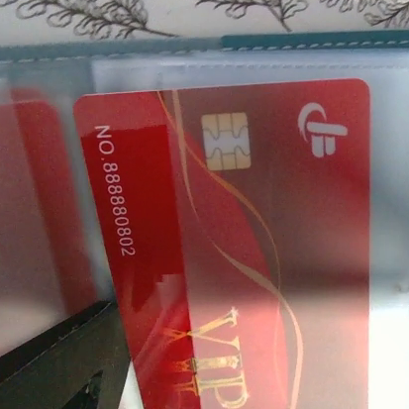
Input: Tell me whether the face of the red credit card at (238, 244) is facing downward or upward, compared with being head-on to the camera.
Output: down
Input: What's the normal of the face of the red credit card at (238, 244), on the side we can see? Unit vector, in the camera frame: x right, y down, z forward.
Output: x=-0.03, y=0.40, z=-0.91
